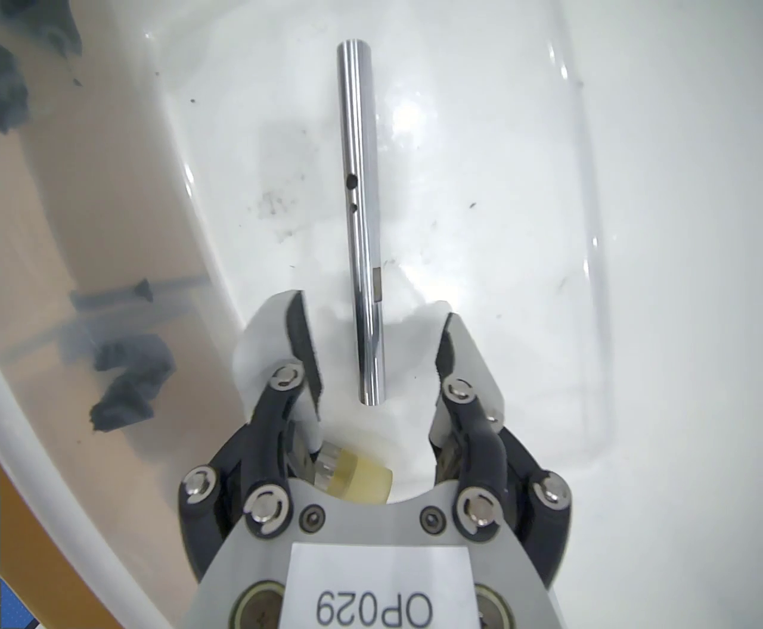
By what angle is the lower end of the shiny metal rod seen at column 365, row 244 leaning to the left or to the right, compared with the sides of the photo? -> 3 deg right
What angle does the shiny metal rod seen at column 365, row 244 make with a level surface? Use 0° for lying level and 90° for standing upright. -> 2 deg
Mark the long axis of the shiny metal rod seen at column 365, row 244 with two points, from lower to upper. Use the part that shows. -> column 372, row 405 and column 355, row 39
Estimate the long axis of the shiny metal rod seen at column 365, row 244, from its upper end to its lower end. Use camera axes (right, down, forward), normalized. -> [0.04, 0.98, 0.20]
